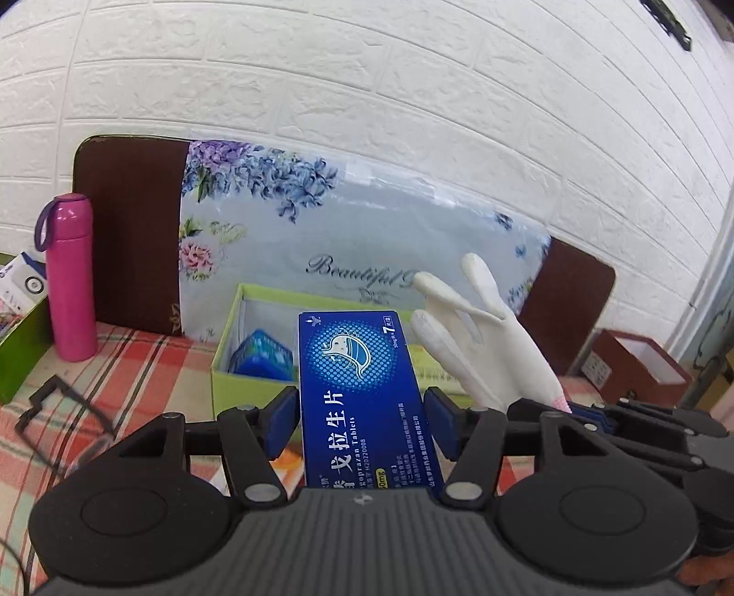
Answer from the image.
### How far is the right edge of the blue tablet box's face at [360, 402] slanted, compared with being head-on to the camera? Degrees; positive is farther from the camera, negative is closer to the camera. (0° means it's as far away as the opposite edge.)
5

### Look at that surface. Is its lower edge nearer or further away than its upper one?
nearer

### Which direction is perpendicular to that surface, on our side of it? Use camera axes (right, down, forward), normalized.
x=0.09, y=-0.69, z=-0.71

